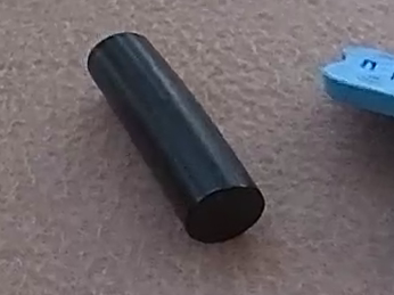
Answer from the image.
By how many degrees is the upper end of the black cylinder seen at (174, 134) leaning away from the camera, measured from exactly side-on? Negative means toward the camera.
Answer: 41
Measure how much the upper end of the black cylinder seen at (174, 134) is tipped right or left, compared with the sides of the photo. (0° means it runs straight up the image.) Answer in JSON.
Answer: {"direction": "left", "degrees": 34}
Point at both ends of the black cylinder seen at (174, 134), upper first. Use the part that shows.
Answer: (105, 38) and (236, 235)
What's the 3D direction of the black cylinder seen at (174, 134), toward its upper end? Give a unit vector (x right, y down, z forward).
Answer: (-0.40, -0.68, 0.61)
